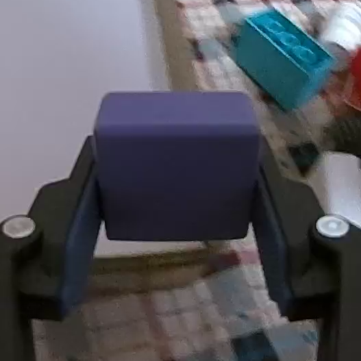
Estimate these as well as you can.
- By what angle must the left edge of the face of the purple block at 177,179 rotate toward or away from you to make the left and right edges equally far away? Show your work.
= Normal (right, down, forward): (0.01, 0.61, -0.79)
Result: 0 degrees.
